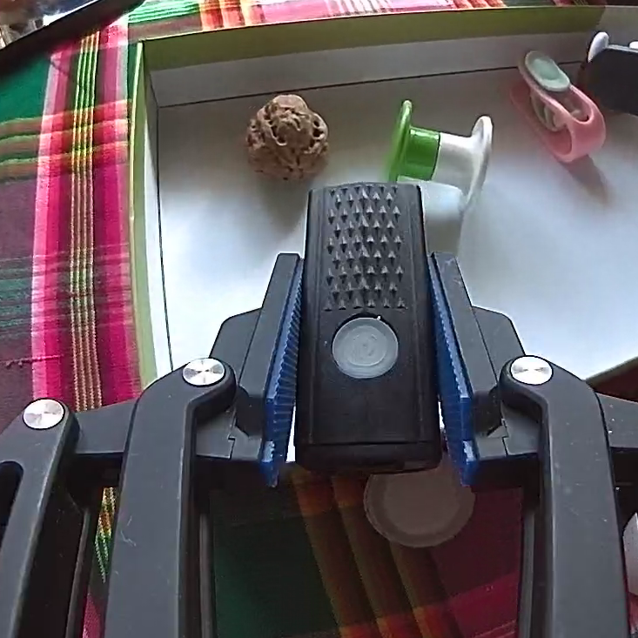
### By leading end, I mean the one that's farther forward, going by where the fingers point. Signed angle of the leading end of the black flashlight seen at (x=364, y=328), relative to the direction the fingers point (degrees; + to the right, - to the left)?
-2

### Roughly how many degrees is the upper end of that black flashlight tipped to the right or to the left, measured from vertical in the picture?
2 degrees left

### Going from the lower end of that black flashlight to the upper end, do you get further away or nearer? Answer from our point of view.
Further away

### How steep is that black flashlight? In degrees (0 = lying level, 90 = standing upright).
1 degree

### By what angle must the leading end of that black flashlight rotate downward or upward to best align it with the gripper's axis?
Turn it 34 degrees down

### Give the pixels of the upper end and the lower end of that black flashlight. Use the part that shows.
(x=358, y=183) and (x=370, y=472)

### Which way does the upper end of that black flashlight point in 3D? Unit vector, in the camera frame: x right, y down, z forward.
x=0.00, y=-0.94, z=0.35

